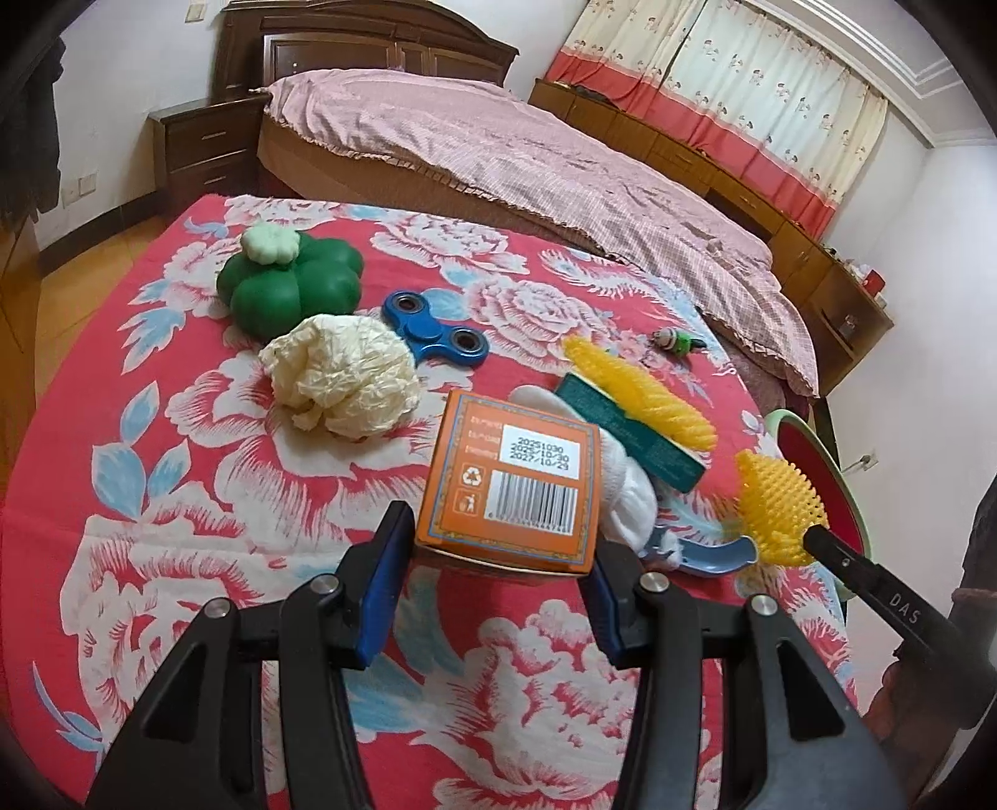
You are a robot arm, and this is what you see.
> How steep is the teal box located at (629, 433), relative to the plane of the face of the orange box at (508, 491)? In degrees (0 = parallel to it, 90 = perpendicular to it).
5°
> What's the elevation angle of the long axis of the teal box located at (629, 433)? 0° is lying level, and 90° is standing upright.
5°
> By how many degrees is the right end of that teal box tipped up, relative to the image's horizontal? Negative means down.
-38
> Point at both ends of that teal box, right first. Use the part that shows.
(695, 486) and (561, 381)
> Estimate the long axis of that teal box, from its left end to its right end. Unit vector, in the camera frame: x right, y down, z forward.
(0.81, 0.59, -0.04)
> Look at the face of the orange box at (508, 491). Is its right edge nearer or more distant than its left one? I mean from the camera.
More distant
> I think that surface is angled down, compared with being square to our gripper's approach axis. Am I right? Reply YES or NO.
NO
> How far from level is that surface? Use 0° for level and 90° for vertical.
13°
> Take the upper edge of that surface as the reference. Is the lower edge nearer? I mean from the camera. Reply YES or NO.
YES
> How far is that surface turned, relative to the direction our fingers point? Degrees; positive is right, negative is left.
13
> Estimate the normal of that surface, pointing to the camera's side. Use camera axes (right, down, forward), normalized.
(0.19, -0.48, -0.85)
